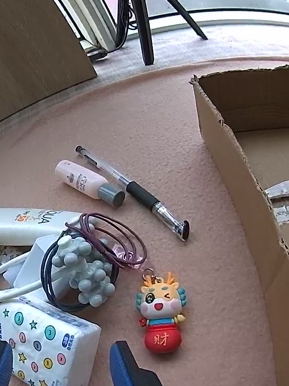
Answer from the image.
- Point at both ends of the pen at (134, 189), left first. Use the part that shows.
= (76, 147) and (189, 236)
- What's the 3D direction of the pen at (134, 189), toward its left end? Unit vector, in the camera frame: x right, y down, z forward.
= x=-0.65, y=-0.52, z=0.56
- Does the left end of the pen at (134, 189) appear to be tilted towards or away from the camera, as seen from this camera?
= Away.
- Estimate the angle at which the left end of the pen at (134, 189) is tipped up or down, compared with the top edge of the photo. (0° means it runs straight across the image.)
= 39 degrees up.
